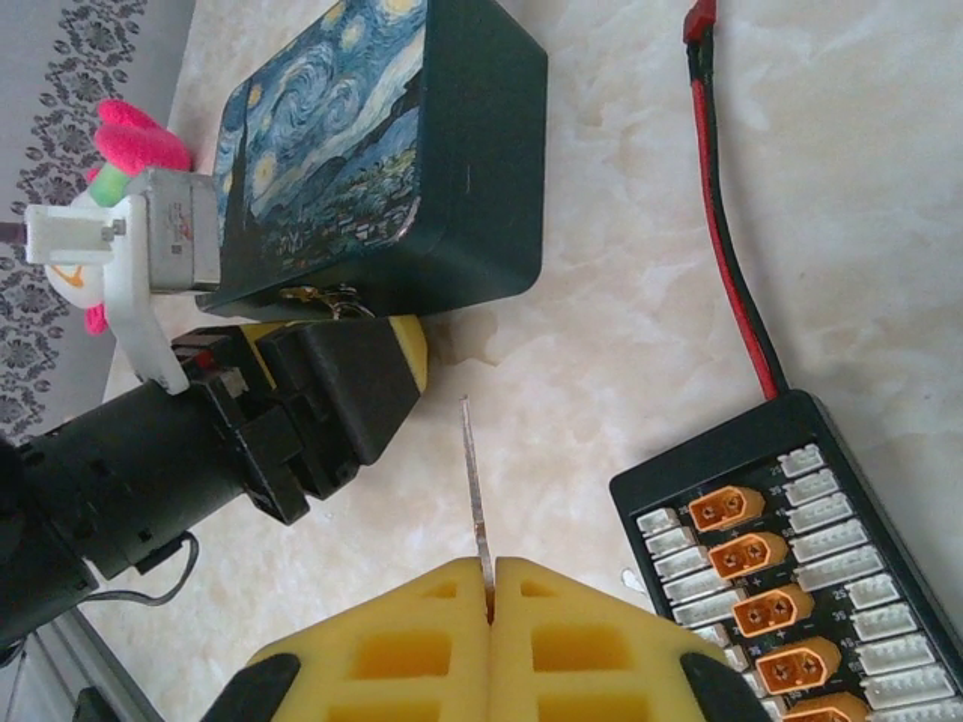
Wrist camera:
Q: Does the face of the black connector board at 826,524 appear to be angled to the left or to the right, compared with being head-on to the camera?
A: left
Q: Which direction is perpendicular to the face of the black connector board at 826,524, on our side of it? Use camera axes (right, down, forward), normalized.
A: [-0.66, -0.18, -0.73]
